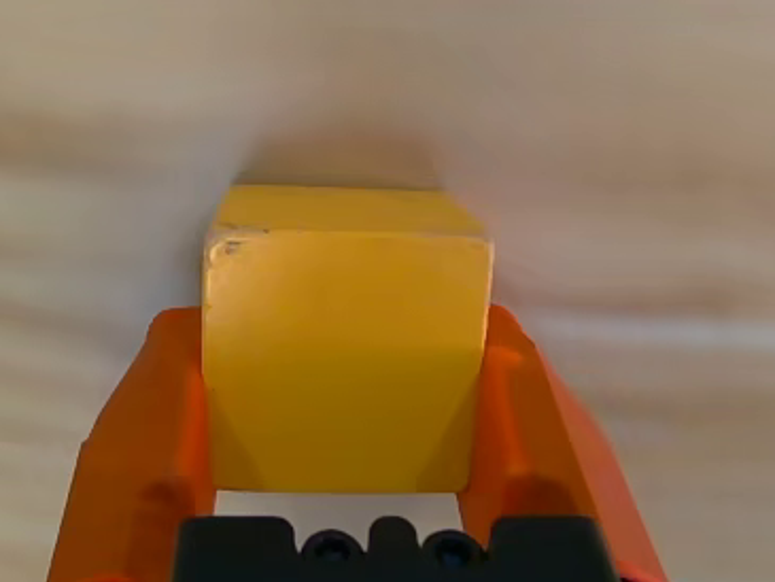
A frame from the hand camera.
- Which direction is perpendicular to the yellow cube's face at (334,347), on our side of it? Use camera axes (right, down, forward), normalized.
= x=0.12, y=0.31, z=-0.94
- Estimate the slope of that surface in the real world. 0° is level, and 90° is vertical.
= 4 degrees
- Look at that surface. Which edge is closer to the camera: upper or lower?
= upper
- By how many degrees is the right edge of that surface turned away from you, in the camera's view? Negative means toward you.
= 4
